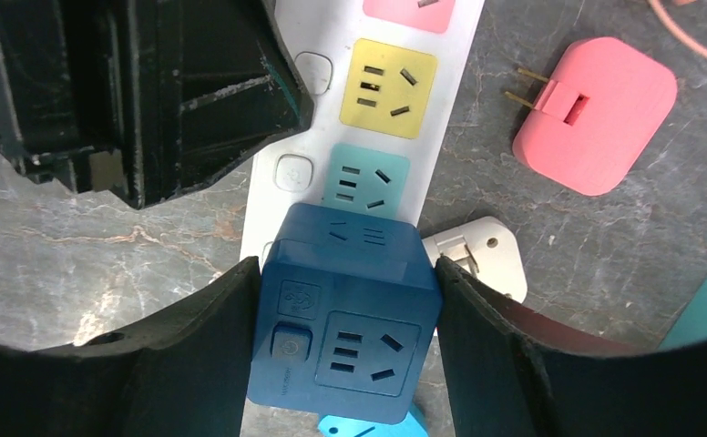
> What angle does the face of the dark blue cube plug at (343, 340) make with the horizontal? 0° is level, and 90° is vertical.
6°.
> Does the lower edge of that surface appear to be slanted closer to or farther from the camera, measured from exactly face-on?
Farther.
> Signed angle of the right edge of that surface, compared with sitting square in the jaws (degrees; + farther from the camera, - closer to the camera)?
2
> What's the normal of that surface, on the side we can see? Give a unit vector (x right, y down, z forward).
x=0.04, y=0.26, z=-0.96
